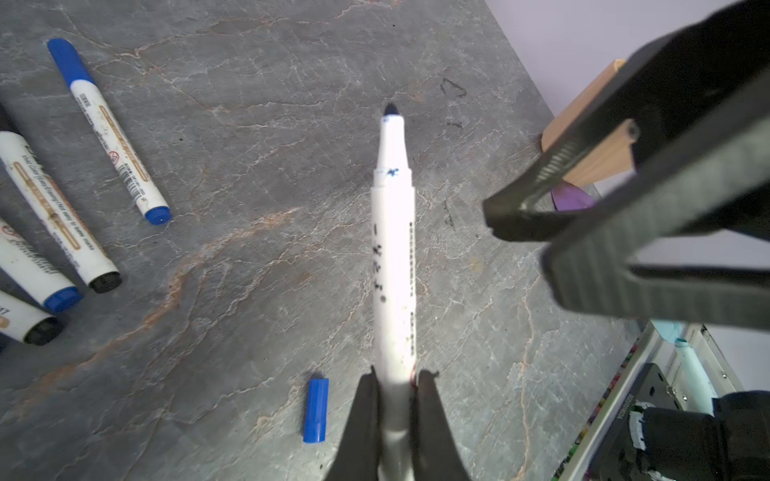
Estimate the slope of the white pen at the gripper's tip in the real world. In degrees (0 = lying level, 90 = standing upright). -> 25°
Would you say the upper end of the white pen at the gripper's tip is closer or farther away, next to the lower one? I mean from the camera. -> closer
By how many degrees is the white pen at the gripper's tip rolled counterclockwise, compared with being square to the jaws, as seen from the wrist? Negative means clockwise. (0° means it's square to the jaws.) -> 1
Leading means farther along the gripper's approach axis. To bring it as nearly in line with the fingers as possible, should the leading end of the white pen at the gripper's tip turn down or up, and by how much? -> turn it 69° down
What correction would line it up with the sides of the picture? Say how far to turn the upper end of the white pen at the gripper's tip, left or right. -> turn it 1° right
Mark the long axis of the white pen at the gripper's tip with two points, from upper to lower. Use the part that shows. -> column 391, row 103 and column 398, row 480
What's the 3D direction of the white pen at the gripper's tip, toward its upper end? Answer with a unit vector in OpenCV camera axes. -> x=-0.02, y=-0.99, z=-0.10
